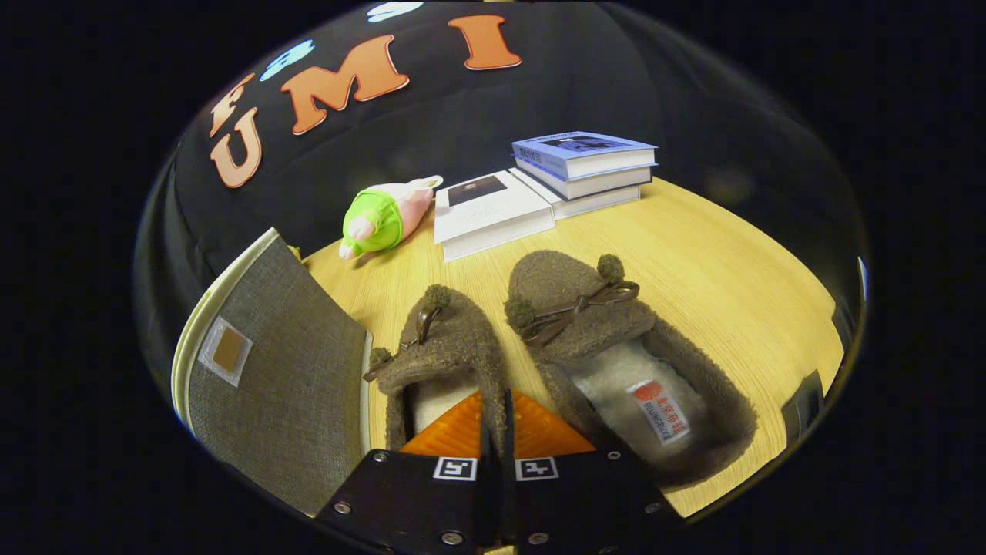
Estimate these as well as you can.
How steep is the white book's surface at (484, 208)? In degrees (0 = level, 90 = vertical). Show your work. Normal (right, down, forward): [-0.27, -0.70, -0.66]
Up: [-0.28, -0.71, -0.65]
Result: 1 degree
